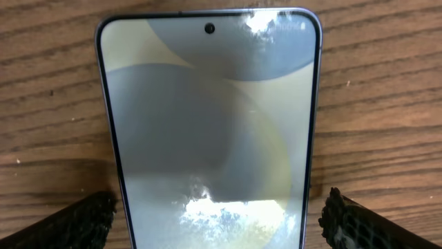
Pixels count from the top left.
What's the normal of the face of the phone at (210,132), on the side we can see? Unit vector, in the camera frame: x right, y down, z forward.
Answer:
x=0.06, y=0.31, z=-0.95
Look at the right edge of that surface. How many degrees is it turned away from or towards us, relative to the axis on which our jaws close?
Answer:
4 degrees away
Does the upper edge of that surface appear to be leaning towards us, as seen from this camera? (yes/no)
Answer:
Yes
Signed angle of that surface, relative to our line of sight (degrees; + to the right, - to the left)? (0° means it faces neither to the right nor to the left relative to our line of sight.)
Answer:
1
